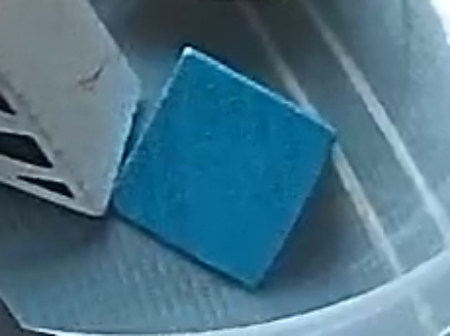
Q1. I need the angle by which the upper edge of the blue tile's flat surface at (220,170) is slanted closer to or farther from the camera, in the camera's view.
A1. 3 degrees closer to the camera

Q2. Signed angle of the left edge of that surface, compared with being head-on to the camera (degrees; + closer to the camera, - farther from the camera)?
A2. 0

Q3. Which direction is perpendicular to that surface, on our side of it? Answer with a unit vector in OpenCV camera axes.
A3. x=0.00, y=0.05, z=-1.00

